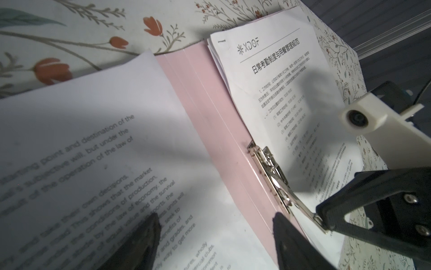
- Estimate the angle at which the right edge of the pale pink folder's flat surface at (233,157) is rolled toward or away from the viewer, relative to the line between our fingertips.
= 33 degrees away from the viewer
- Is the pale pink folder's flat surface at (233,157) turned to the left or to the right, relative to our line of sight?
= To the right
